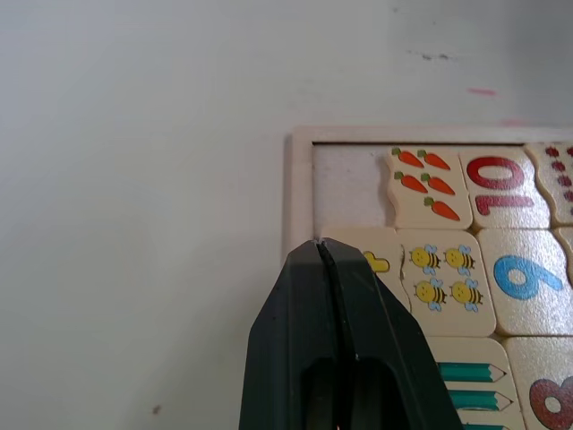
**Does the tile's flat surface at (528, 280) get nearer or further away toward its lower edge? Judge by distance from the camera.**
Nearer.

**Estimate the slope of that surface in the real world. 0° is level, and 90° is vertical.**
1°.

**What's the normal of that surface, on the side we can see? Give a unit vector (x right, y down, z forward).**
(-0.04, -0.46, -0.89)

